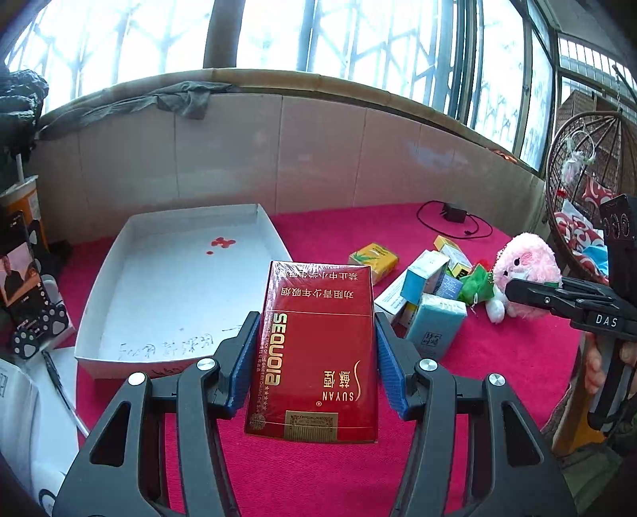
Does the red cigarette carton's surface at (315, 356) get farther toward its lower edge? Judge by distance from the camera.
No.
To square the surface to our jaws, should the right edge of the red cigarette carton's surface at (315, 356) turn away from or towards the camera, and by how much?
Turn it towards the camera by 1°.
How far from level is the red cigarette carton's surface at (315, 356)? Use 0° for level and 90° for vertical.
20°.
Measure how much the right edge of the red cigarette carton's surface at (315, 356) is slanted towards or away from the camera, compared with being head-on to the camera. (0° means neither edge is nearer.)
Away by 2°.
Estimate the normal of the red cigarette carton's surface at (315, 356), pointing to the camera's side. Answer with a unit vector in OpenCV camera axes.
[0.04, -0.60, -0.80]
